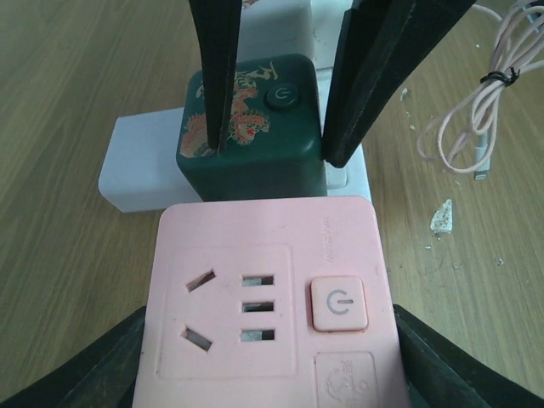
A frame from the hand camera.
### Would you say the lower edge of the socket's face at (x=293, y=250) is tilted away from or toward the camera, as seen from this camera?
toward

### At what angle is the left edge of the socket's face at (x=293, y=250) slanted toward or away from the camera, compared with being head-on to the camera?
0°

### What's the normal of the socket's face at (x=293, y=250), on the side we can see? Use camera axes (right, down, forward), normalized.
(-0.05, -0.48, -0.88)

